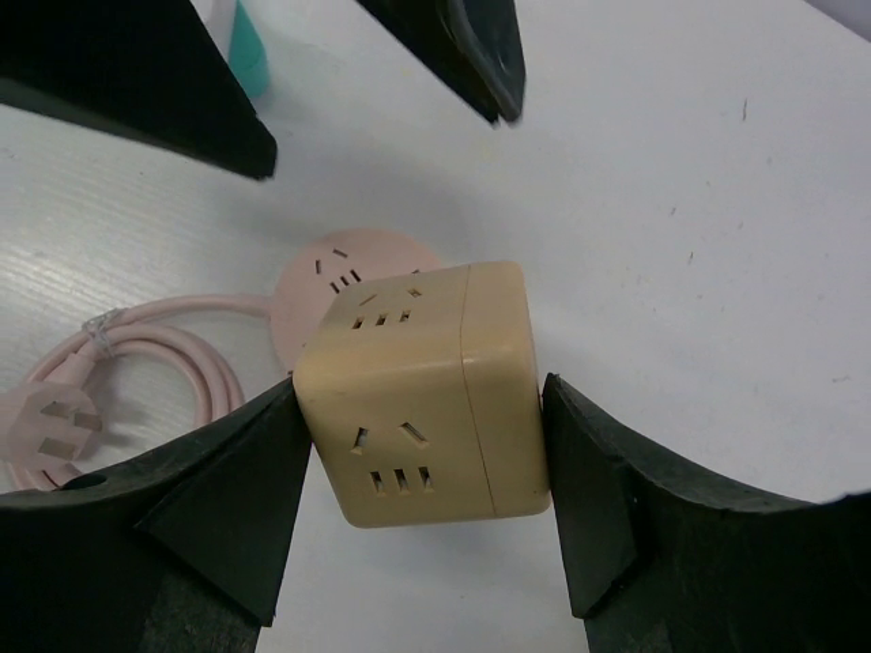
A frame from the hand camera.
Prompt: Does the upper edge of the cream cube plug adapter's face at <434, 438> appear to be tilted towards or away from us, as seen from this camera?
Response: Towards us

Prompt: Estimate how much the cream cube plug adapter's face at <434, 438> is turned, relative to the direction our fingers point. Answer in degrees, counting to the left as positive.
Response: 4

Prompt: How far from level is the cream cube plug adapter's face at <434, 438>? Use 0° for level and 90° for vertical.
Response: 46°

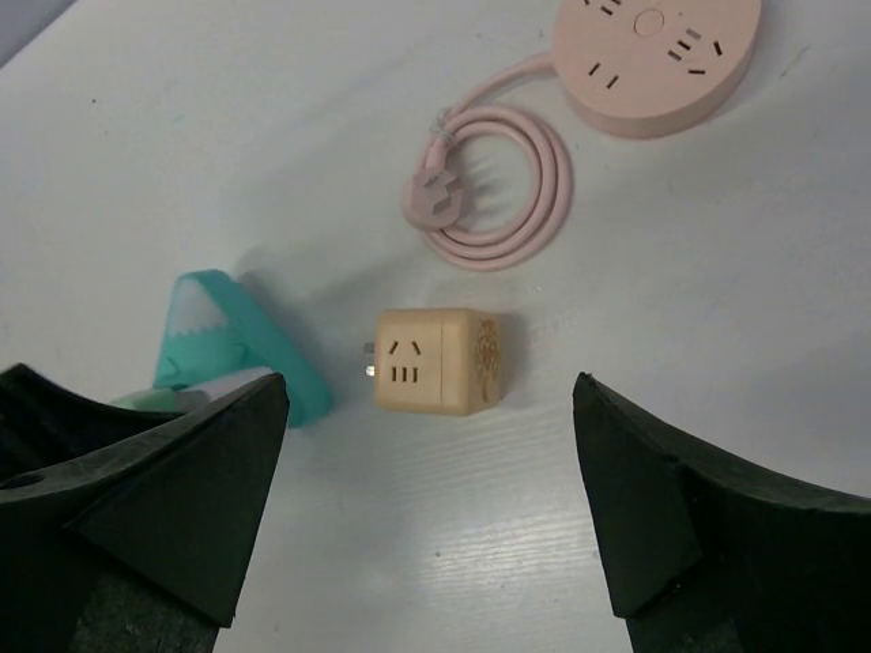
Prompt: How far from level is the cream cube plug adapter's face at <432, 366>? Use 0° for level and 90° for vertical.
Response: 2°

